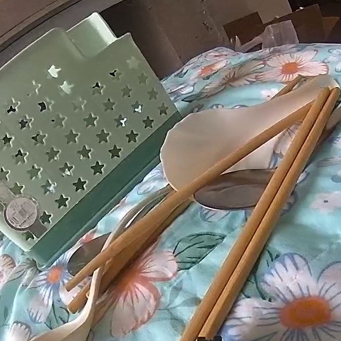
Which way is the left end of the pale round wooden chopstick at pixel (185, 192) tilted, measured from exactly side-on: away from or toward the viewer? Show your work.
Ends: left (66, 288); right (312, 106)
Axis, right to left (right, down, forward): [-0.80, 0.59, -0.14]
Result: Toward
